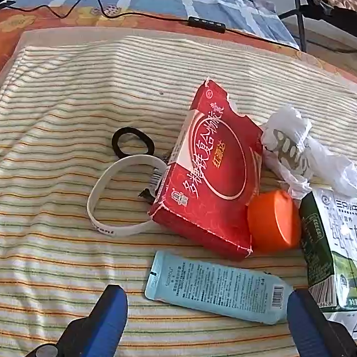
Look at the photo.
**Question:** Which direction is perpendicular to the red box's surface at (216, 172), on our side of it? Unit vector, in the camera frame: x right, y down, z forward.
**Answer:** [0.49, -0.43, -0.76]

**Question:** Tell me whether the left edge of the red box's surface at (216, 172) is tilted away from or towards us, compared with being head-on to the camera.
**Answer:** Towards.

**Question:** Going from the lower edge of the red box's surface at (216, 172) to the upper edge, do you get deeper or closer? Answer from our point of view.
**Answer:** Deeper.

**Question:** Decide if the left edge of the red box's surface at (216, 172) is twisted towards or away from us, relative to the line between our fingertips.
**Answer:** Towards.

